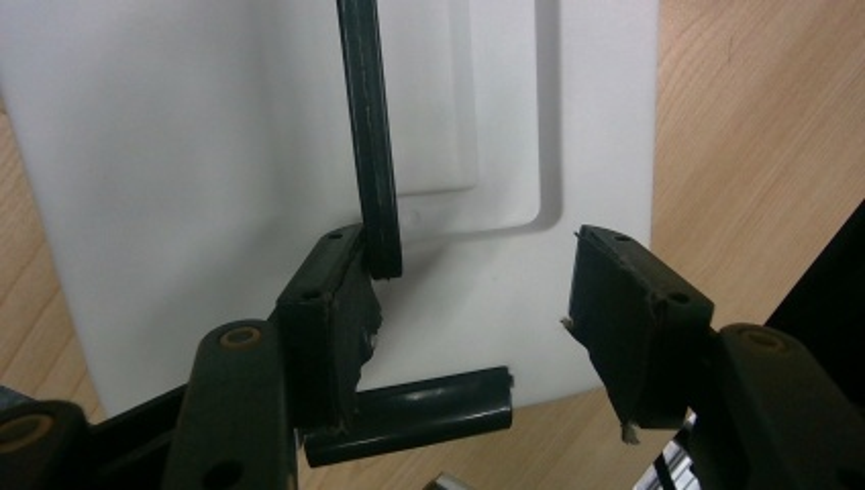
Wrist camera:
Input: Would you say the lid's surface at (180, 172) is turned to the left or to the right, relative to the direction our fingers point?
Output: to the right
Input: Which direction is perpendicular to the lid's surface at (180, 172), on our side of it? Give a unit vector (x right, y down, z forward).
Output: [0.20, 0.21, -0.96]
